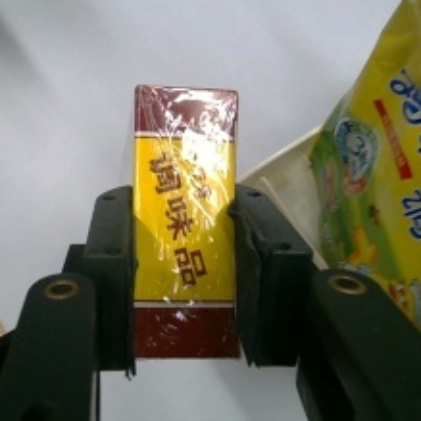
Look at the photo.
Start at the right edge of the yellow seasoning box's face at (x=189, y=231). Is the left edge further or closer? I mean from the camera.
closer
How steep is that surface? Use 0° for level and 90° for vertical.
10 degrees
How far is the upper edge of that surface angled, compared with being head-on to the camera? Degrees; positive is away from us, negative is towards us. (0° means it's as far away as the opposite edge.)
0
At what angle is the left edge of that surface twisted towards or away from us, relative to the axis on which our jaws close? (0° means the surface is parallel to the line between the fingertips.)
towards us by 1 degree
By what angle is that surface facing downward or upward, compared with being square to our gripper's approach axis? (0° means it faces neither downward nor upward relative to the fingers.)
upward by 24 degrees
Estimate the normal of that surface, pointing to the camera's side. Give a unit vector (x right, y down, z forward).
[0.19, -0.05, -0.98]
